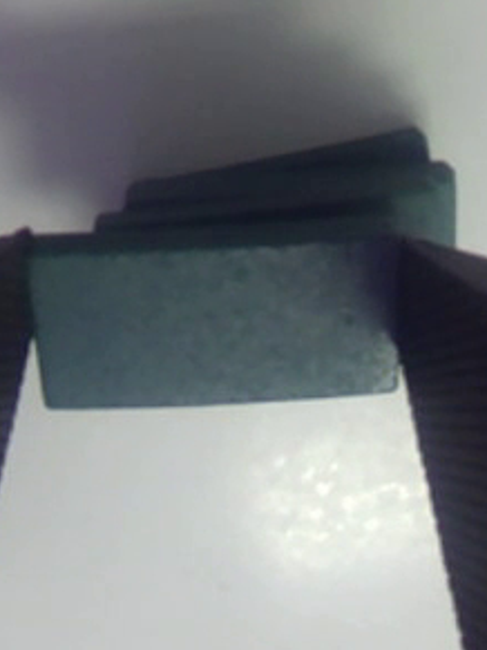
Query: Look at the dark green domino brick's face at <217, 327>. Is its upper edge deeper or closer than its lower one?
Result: closer
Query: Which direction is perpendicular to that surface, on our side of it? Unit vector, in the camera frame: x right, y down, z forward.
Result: [0.04, 0.51, -0.86]
